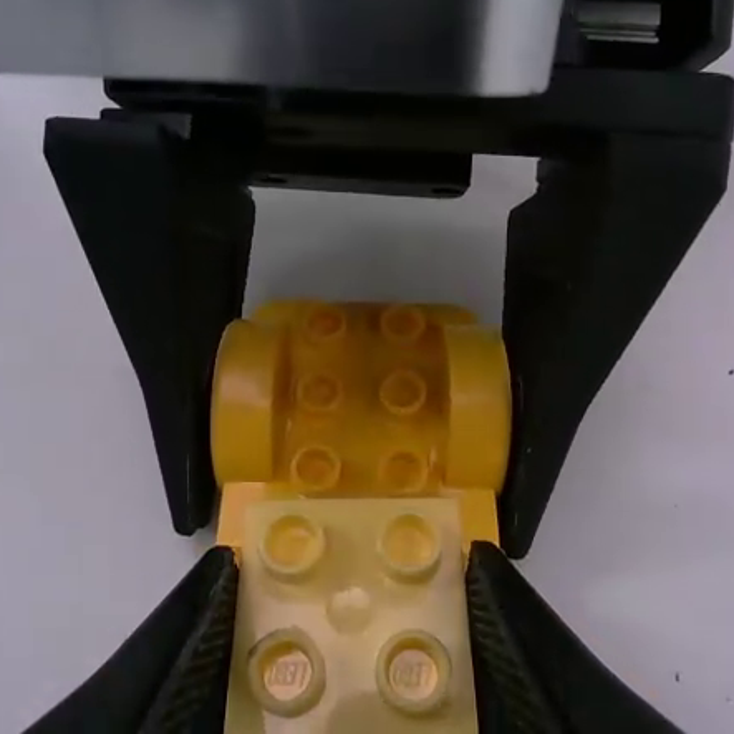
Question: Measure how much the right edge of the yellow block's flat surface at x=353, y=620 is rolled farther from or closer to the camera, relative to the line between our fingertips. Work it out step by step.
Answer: Normal (right, down, forward): [-0.02, -0.51, -0.86]
Line between the fingertips: [1.00, -0.01, 0.02]
Result: 1° closer to the camera

